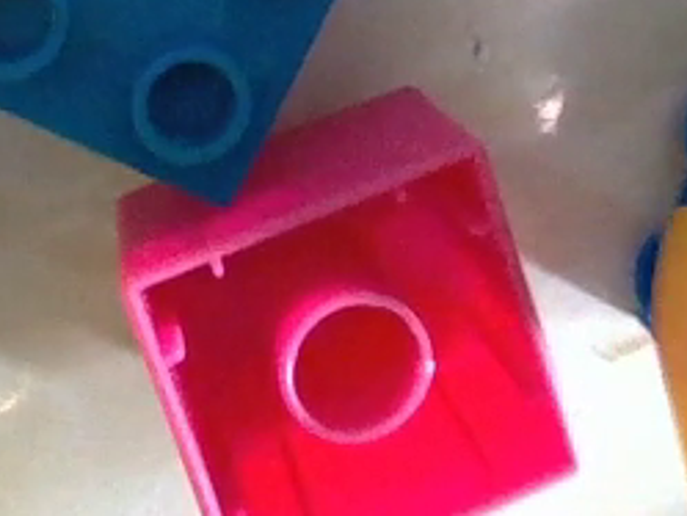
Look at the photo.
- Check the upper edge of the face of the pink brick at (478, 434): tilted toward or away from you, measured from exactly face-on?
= Toward
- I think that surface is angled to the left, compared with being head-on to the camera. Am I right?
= No
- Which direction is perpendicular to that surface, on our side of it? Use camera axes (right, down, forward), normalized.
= (0.18, 0.31, -0.93)
